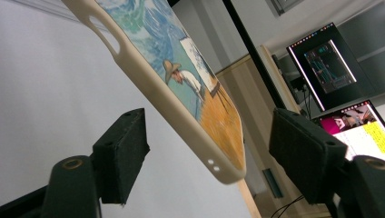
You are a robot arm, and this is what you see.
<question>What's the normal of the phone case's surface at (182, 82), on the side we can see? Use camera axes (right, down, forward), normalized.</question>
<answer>(0.76, -0.44, -0.48)</answer>
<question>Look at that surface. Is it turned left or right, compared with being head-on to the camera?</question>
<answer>right</answer>
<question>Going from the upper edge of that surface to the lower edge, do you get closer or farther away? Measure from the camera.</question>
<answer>closer</answer>
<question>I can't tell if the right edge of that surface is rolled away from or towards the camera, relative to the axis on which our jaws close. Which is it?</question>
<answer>away</answer>
